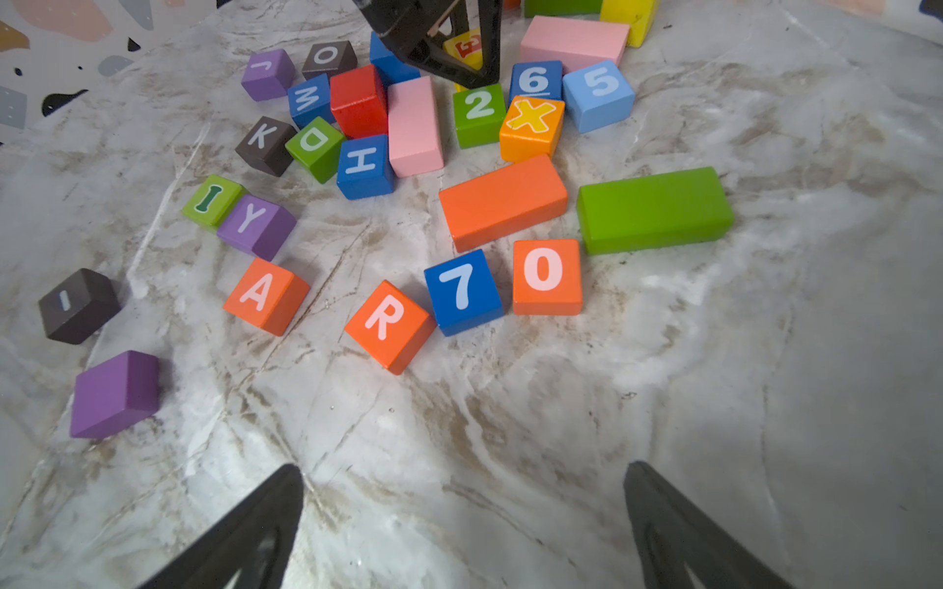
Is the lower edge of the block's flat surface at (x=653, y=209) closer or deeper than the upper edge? closer
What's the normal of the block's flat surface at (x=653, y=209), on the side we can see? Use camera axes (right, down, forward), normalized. (-0.14, -0.37, -0.92)
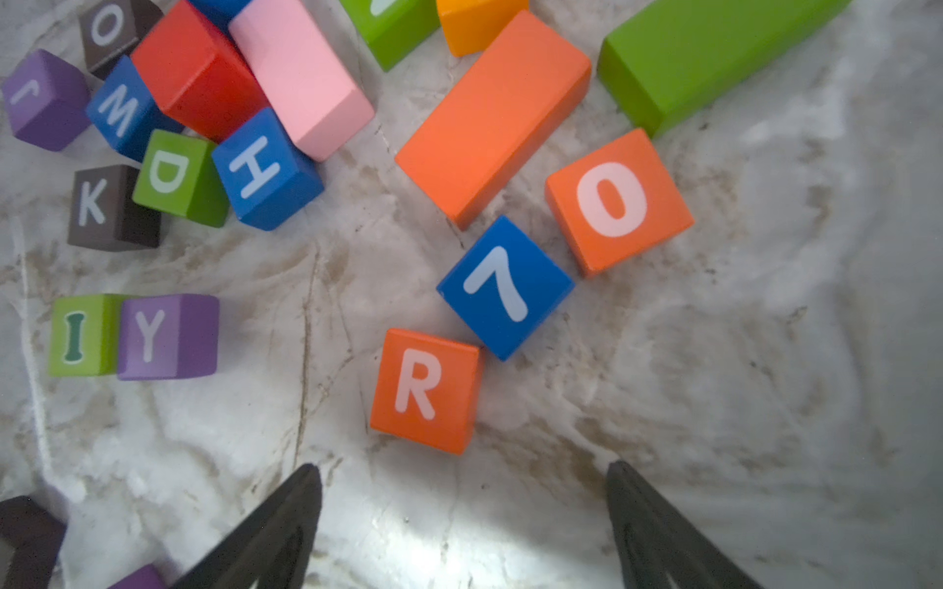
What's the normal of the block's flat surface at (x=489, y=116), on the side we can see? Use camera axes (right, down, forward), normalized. (-0.20, -0.08, -0.98)
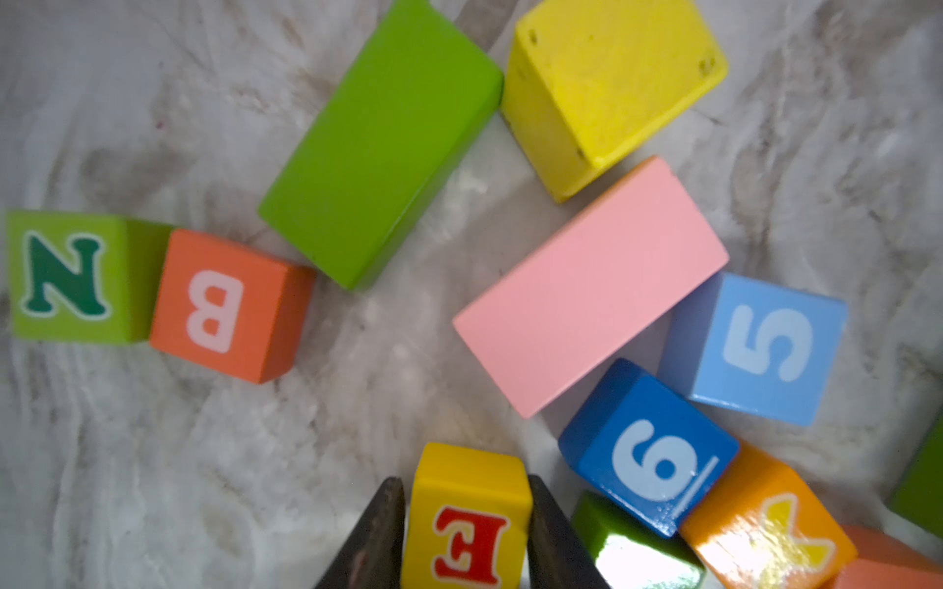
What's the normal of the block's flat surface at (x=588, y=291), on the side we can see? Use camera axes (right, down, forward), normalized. (0.03, 0.06, -1.00)
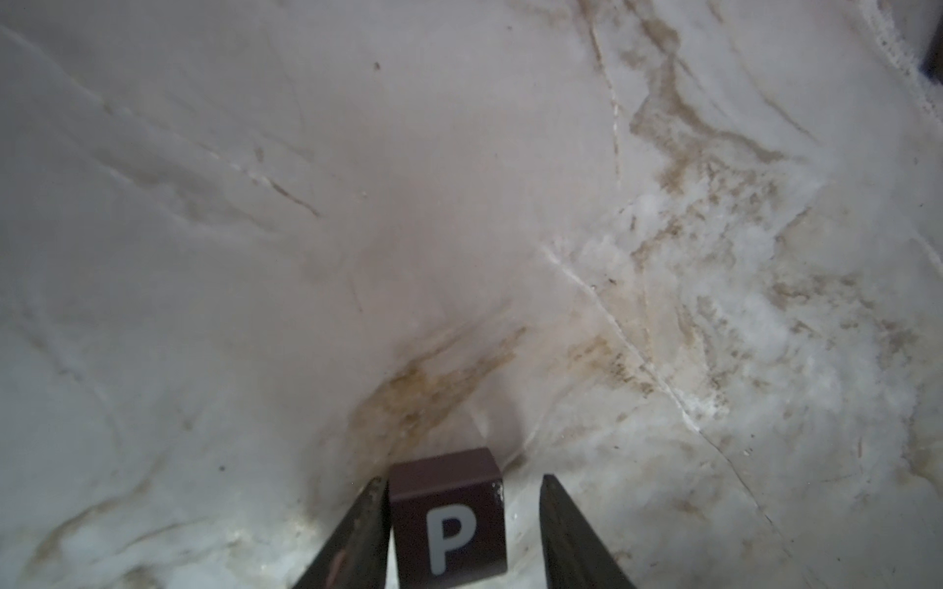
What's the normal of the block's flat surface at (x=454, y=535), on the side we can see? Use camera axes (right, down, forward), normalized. (0.23, 0.06, -0.97)
